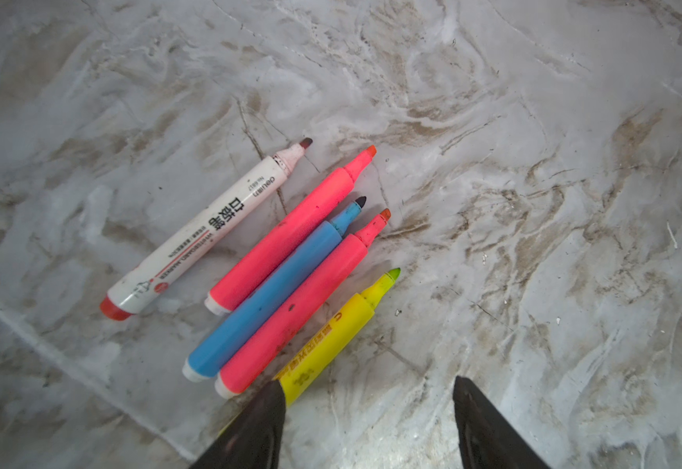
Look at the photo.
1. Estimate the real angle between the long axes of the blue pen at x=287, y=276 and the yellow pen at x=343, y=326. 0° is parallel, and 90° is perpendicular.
3 degrees
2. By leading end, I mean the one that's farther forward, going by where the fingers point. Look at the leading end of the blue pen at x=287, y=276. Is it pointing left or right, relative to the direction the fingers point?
right
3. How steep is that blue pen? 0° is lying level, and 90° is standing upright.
1 degree
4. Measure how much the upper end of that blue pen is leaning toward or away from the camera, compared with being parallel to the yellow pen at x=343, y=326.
toward the camera by 1 degree
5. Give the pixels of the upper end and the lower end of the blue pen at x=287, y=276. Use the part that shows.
x=365, y=197 and x=188, y=379
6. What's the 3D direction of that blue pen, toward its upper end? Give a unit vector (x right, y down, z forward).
x=0.70, y=-0.69, z=0.17
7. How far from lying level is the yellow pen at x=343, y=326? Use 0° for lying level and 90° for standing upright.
2 degrees
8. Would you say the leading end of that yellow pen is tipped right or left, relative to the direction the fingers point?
right
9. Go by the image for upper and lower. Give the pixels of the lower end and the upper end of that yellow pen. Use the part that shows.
x=279, y=395 and x=397, y=266
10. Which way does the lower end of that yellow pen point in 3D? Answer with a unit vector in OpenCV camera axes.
x=-0.73, y=0.66, z=-0.19
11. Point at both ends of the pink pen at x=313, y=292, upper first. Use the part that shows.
x=389, y=211 and x=219, y=394
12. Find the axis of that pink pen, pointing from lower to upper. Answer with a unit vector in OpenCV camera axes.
x=0.71, y=-0.69, z=0.17
